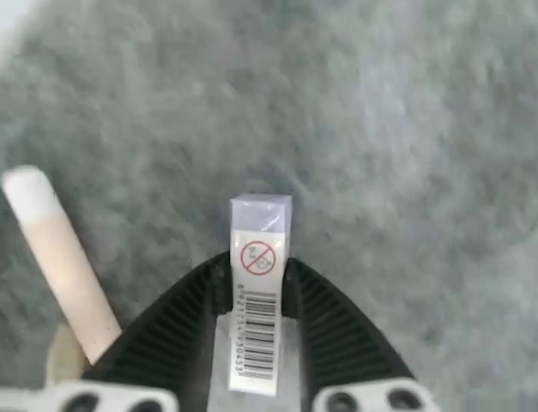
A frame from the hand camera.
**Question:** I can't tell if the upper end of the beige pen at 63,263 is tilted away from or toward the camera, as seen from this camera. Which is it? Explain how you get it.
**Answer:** Ends: upper 16,167; lower 109,354
Axis, lower to upper (right, down, forward): (-0.32, -0.92, -0.23)
Result: toward the camera

